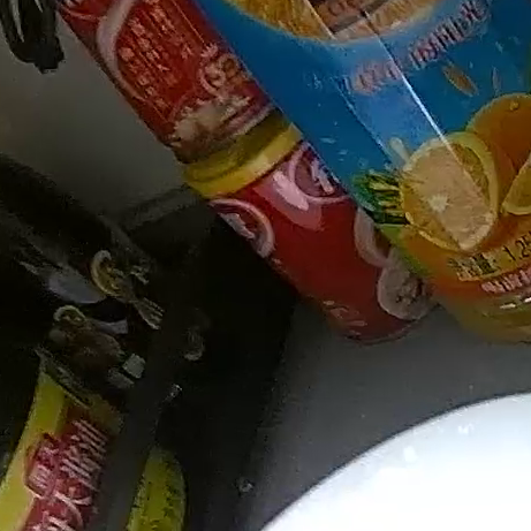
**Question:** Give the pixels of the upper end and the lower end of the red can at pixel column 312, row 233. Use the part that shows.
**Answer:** column 221, row 131 and column 406, row 333

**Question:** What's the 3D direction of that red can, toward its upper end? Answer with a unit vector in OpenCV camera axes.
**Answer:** x=-0.64, y=-0.60, z=-0.47

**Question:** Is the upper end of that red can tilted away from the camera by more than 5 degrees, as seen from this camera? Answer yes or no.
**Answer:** no

